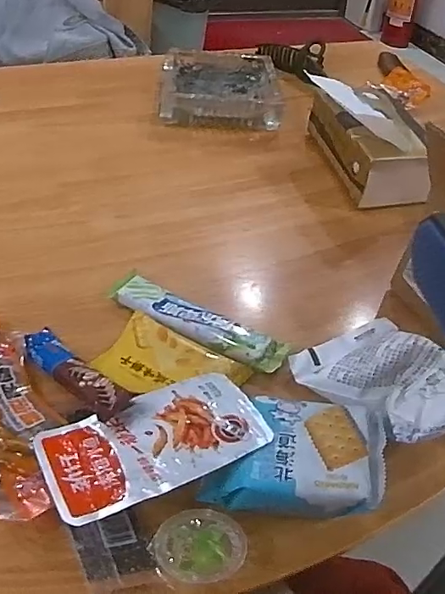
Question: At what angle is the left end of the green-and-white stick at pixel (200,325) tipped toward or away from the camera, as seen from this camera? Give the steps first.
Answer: Ends: left (119,282); right (283,364)
Axis, right to left (right, down, forward): (-0.87, -0.43, 0.25)
Result: 15° away

